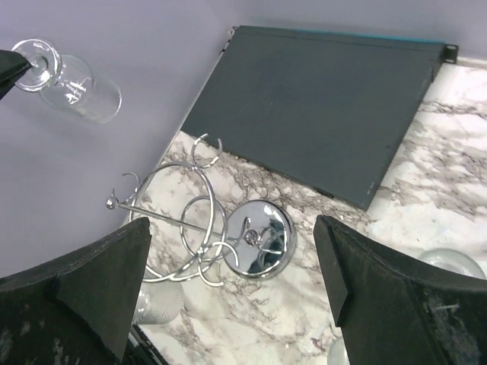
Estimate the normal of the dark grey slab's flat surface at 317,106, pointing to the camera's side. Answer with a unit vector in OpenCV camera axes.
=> (-0.49, -0.32, -0.81)
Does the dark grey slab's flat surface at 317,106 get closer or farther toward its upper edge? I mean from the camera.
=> farther
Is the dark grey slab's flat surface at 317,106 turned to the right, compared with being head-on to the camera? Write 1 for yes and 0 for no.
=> 0
